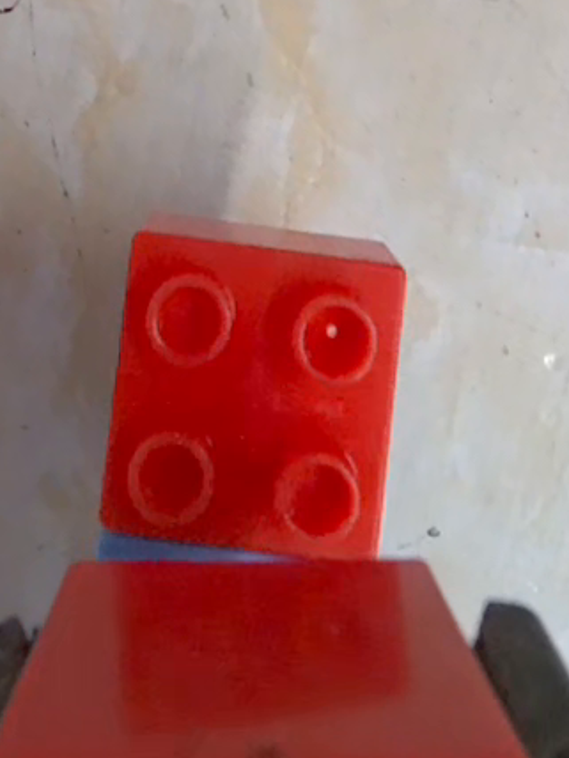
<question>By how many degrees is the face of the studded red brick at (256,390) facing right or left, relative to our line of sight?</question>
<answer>right by 1°</answer>
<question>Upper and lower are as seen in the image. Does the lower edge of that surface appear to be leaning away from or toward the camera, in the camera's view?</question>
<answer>away</answer>
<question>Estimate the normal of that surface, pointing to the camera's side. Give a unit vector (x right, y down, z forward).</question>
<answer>[0.03, 0.22, -0.98]</answer>
